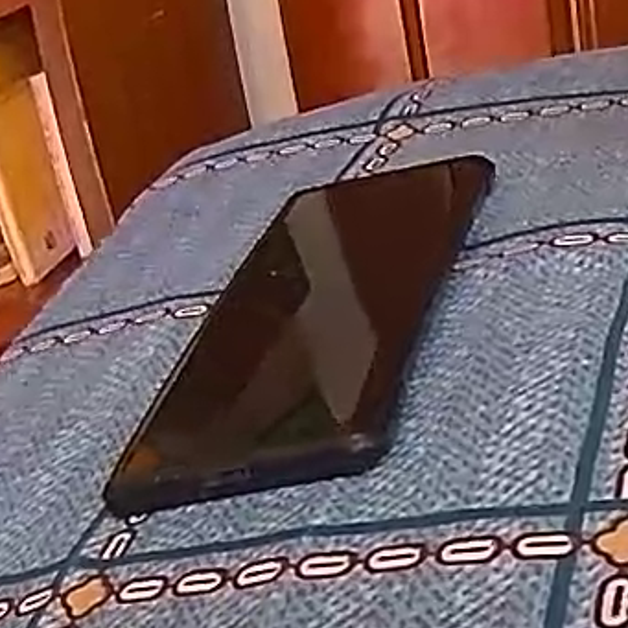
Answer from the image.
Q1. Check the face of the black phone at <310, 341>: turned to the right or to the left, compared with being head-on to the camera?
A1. left

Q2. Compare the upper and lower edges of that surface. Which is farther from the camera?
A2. upper

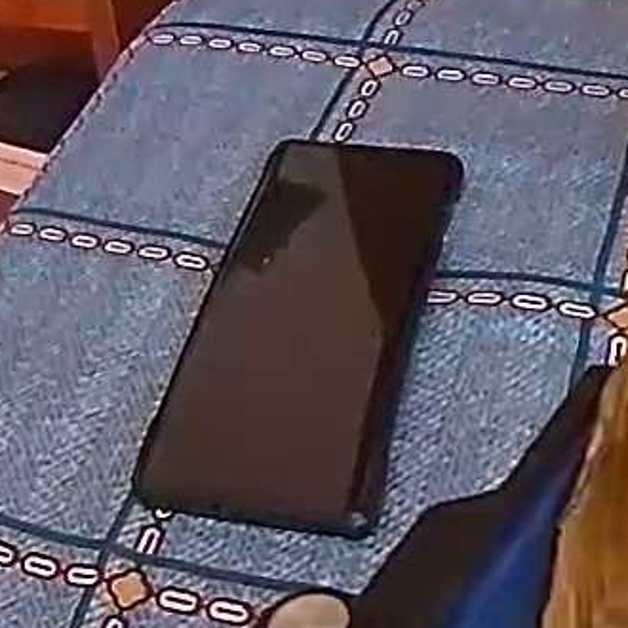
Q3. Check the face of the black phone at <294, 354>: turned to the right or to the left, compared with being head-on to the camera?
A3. left

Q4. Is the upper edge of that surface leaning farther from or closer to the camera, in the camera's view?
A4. farther

